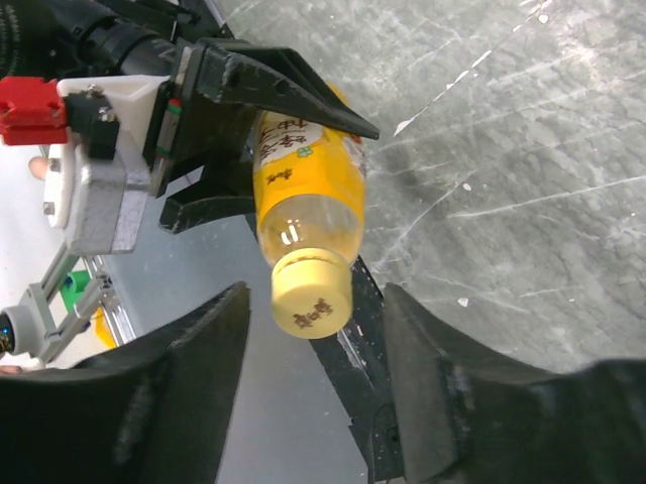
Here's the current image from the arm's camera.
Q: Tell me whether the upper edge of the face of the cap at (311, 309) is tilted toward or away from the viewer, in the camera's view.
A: toward the viewer
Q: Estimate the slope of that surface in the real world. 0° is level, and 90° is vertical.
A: 42°
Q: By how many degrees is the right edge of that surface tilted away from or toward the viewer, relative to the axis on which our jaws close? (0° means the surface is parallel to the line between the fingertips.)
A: 1° away from the viewer
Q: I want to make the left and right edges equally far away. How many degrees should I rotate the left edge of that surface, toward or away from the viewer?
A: turn it 2° toward the viewer
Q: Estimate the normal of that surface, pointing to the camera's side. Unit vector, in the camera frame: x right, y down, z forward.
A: x=0.00, y=0.51, z=-0.86
